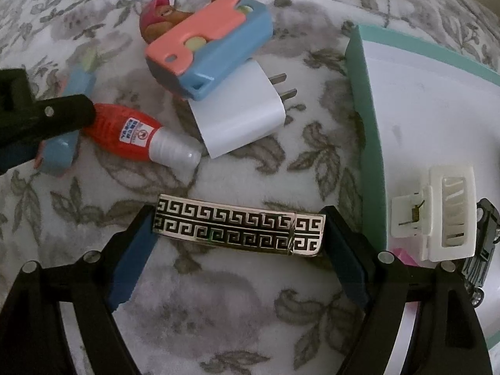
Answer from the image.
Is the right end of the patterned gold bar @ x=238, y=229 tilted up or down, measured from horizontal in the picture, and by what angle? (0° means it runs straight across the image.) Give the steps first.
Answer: Ends: right x=323, y=237; left x=154, y=213
Result: down by 8 degrees
